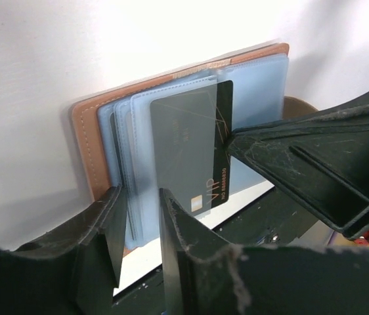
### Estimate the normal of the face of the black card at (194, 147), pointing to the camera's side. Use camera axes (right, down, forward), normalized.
x=0.62, y=0.38, z=-0.69

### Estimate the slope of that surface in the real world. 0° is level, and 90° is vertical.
4 degrees

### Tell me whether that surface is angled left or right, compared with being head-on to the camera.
right

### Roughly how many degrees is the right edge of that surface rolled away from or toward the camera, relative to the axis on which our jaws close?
away from the camera by 33 degrees

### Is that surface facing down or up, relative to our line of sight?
down

